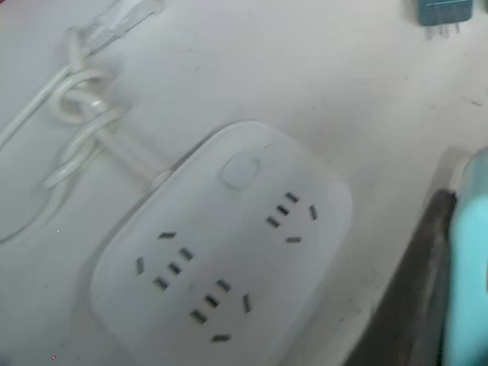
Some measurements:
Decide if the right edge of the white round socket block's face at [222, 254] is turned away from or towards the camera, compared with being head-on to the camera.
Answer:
Towards the camera
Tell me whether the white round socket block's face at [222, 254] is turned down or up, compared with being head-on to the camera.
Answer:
Up
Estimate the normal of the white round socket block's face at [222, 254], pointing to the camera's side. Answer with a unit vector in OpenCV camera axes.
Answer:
x=-0.31, y=-0.31, z=-0.90
